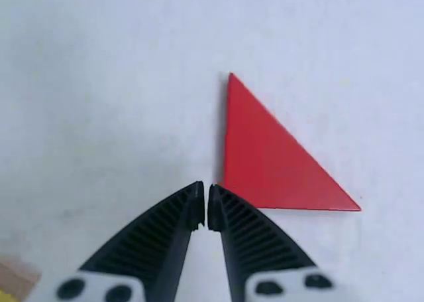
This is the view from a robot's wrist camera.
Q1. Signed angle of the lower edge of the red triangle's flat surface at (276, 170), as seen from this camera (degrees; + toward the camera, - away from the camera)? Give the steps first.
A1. Normal (right, down, forward): x=-0.03, y=-0.07, z=-1.00
Result: 0

